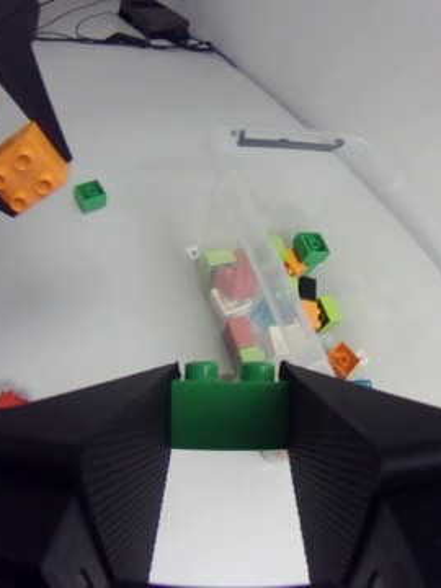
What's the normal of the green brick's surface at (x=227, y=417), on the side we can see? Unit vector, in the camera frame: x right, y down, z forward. (-0.04, 0.00, -1.00)
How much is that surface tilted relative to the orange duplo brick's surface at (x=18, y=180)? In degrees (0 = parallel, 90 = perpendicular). 45°.
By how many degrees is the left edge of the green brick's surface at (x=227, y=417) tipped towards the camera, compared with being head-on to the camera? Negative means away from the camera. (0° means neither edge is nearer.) -1
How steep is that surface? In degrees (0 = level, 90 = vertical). 37°.
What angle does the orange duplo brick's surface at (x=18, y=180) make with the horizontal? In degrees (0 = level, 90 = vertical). 73°.
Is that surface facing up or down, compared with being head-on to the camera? Down.
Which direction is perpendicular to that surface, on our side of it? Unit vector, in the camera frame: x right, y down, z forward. (0.24, 0.65, -0.72)
